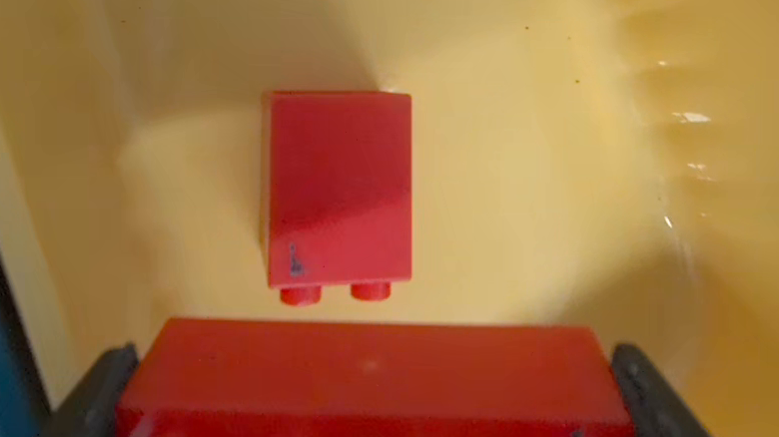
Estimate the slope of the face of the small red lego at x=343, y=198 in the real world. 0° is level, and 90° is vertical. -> 4 deg.
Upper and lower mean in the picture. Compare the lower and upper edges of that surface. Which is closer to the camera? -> Upper.
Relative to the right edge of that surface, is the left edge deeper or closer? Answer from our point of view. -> Closer.
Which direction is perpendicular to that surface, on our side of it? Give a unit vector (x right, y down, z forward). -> [0.23, 0.21, -0.95]
